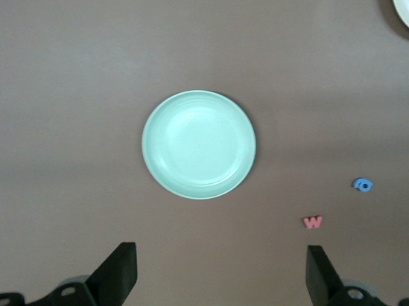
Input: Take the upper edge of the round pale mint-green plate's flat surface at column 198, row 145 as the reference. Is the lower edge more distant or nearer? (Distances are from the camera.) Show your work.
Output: Normal (right, down, forward): (-0.07, 0.24, -0.97)
Result: More distant
